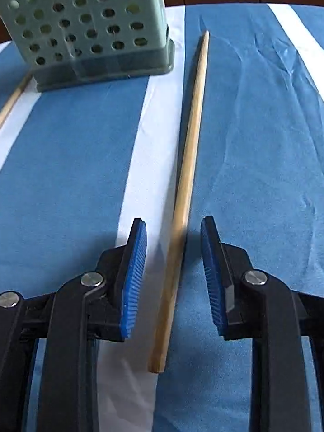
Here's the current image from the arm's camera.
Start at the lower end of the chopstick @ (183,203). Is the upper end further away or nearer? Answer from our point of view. further away
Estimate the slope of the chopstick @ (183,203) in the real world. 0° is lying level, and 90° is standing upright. 1°
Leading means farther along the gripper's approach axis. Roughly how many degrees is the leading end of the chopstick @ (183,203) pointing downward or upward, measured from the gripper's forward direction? upward by 38°
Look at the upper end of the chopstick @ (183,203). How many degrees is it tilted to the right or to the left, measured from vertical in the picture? to the right by 8°
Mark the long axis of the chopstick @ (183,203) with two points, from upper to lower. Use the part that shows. (205,31) and (156,373)
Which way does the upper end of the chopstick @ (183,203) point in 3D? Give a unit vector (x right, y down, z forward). x=0.16, y=-0.90, z=0.41
